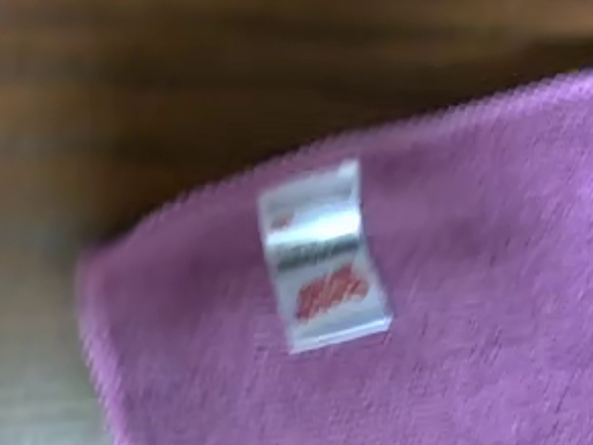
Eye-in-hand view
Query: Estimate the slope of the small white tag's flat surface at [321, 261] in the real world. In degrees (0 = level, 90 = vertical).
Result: 1 degree
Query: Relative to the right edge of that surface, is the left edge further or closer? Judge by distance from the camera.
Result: closer
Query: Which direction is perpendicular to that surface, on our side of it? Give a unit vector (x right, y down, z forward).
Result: x=0.15, y=0.05, z=-0.99
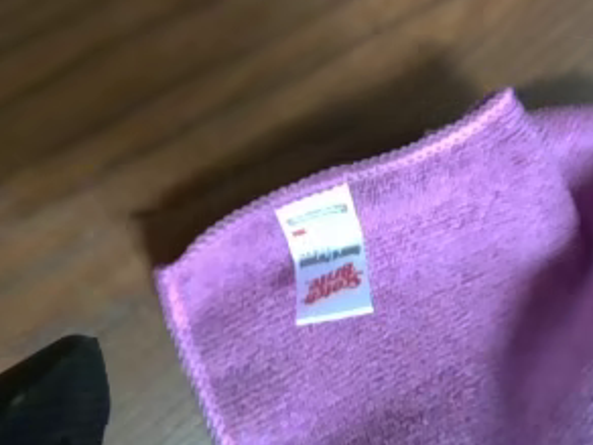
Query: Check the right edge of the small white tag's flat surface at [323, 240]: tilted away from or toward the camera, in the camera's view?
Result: away
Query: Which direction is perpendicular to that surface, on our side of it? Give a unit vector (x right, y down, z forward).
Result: x=0.18, y=0.38, z=-0.91
